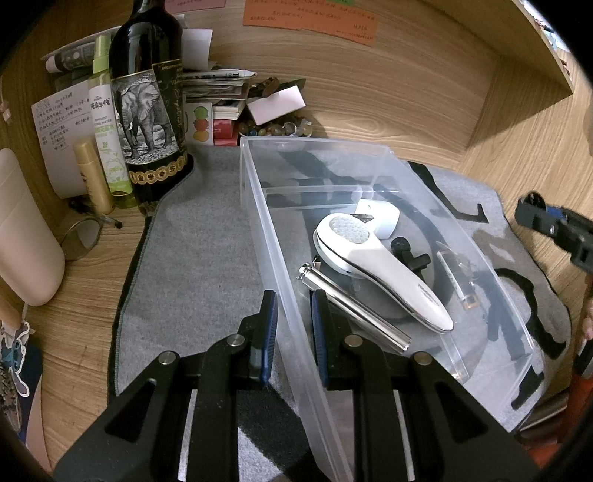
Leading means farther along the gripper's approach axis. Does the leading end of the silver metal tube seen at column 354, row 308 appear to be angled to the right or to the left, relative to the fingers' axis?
left

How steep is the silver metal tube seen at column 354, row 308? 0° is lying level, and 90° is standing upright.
2°

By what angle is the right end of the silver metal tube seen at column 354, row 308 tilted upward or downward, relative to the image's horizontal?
down by 37°

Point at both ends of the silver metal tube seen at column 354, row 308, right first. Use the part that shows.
column 407, row 348 and column 300, row 267

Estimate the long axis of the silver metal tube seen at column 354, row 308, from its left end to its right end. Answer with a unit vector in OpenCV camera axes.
[0.76, 0.57, -0.32]

